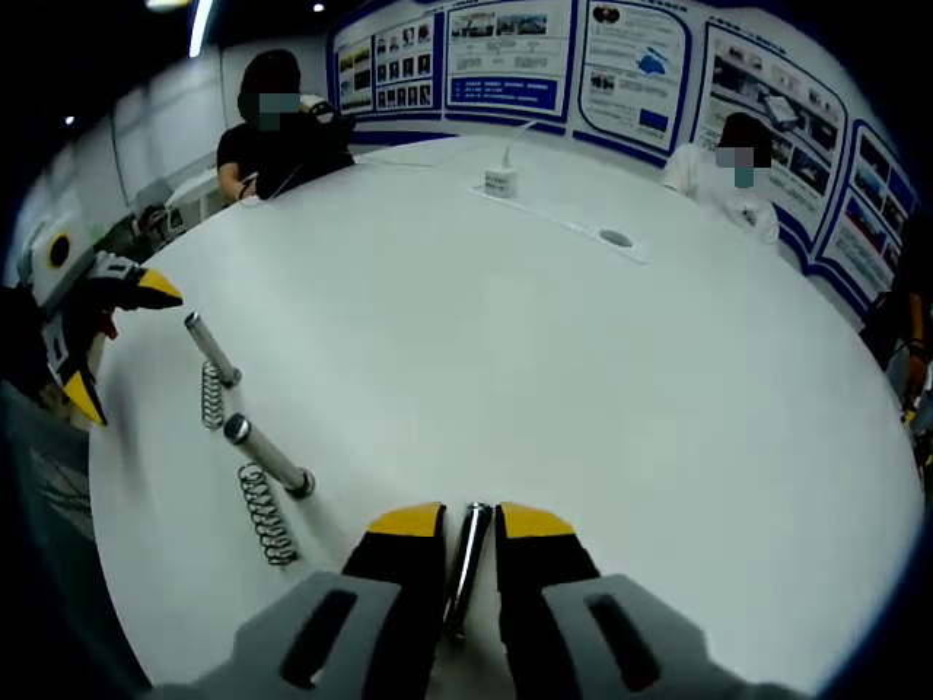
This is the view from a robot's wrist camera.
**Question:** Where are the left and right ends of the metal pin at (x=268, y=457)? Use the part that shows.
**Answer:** (x=228, y=419) and (x=312, y=492)

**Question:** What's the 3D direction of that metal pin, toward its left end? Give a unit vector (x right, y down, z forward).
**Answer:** (0.03, -0.68, -0.74)

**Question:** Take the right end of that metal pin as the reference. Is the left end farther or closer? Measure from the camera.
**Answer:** closer

